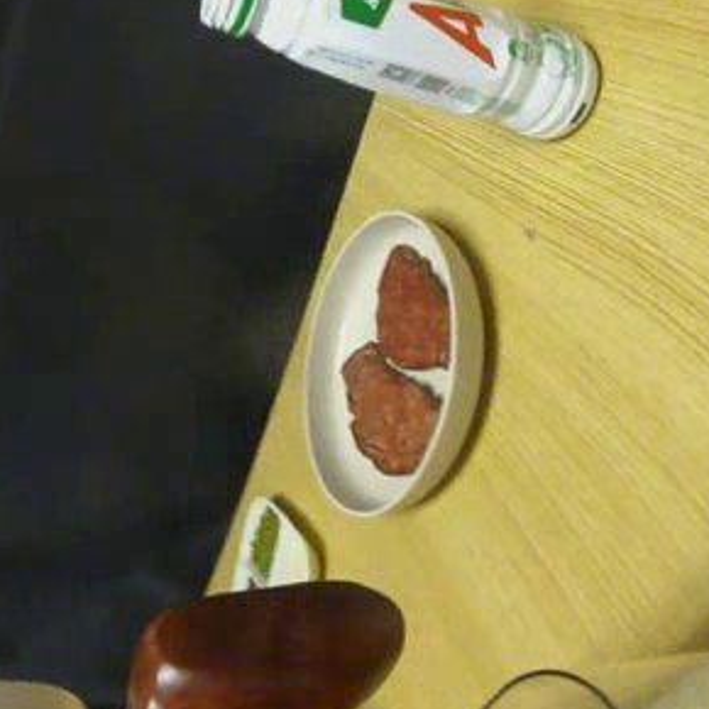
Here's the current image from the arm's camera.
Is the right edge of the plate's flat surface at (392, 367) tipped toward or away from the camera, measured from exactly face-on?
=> Toward the camera.
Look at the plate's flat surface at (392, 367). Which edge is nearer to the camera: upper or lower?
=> The lower edge.
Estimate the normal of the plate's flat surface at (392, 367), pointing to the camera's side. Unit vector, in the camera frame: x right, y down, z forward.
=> x=-0.87, y=-0.09, z=-0.48
